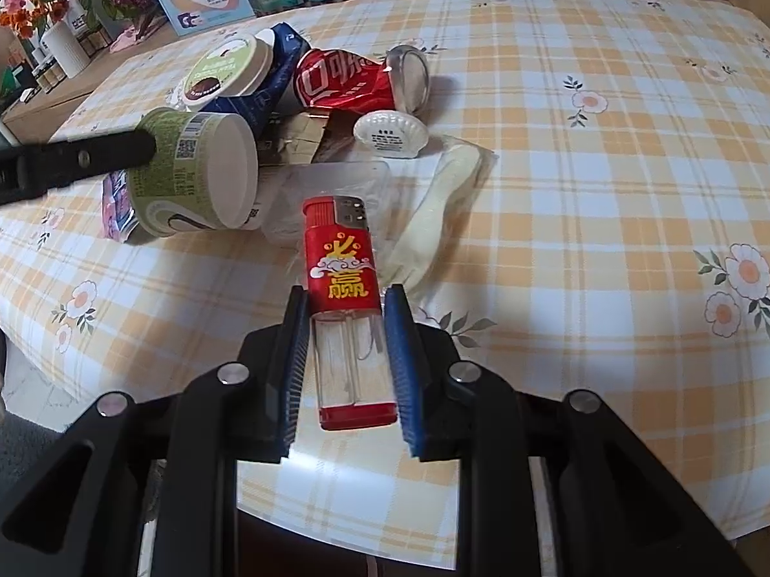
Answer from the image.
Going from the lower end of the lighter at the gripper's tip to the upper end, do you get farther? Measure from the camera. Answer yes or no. yes
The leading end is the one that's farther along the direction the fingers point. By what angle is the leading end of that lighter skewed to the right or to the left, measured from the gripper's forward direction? 7 deg left
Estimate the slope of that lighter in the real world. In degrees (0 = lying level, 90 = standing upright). 4 deg
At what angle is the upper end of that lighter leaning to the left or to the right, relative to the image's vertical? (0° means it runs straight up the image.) 6 deg left
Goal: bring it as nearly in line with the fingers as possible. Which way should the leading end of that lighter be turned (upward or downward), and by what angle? turn it 35 deg down
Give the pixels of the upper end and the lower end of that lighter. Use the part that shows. (334, 195) and (360, 428)
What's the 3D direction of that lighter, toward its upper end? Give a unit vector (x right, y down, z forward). (-0.15, -0.88, 0.45)
